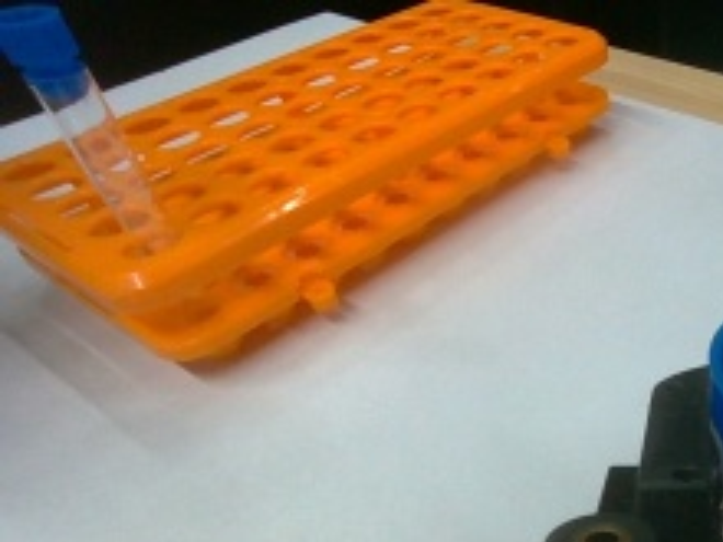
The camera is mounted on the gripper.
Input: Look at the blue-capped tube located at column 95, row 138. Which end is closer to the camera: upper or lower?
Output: Upper
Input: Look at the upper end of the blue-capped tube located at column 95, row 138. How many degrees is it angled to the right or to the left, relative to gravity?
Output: Right by 6 deg
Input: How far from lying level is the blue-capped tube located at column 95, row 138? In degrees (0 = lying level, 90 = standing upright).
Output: 80 deg
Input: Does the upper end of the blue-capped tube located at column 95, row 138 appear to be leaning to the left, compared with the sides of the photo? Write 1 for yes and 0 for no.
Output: 1
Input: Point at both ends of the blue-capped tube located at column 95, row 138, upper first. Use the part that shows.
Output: column 23, row 6 and column 153, row 250
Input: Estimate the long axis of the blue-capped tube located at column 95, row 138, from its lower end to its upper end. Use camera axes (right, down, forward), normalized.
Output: [-0.16, -0.77, -0.61]
